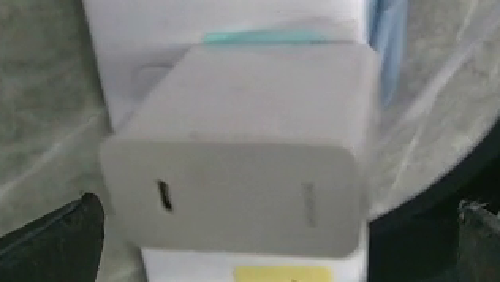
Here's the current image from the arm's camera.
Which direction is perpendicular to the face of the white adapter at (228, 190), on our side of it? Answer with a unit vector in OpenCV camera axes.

[-0.15, 0.47, -0.87]

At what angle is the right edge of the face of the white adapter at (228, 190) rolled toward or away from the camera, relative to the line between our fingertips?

4 deg toward

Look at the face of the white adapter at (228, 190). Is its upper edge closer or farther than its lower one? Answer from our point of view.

closer

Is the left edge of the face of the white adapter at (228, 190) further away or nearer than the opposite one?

further away

